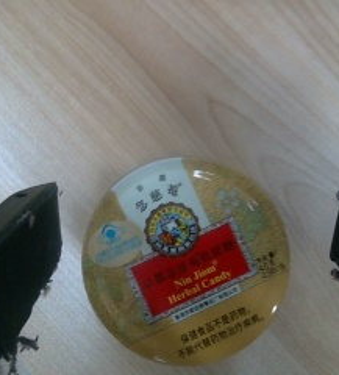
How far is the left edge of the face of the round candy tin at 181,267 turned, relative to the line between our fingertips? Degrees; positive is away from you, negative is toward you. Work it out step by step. Normal (right, down, forward): (0.03, -0.02, -1.00)
Line between the fingertips: (1.00, 0.01, 0.03)
Result: 0
